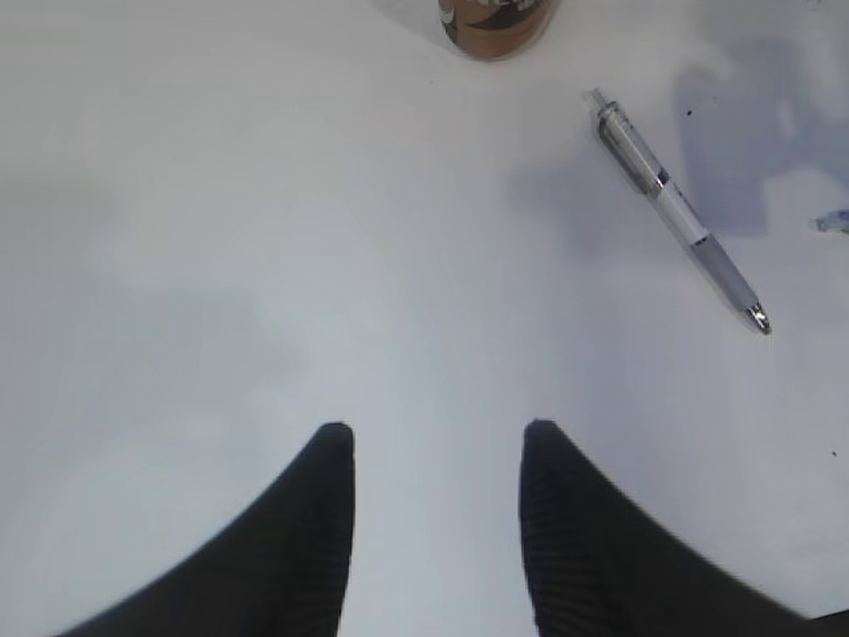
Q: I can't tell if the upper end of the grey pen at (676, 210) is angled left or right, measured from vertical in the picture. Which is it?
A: Left.
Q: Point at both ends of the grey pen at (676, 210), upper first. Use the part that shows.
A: (587, 93) and (771, 332)
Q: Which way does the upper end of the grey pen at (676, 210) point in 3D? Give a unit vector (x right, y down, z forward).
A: x=-0.55, y=-0.82, z=0.13
